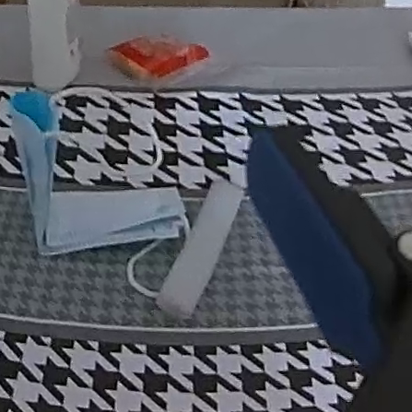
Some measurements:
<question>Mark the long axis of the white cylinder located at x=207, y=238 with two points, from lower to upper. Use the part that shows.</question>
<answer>x=169, y=314 and x=241, y=160</answer>
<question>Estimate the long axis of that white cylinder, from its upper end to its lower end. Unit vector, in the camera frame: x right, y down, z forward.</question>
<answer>[-0.28, 0.63, -0.73]</answer>
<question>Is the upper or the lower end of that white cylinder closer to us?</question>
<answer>The lower end.</answer>
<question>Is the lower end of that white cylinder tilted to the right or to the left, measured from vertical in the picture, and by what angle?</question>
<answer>25° to the left.</answer>
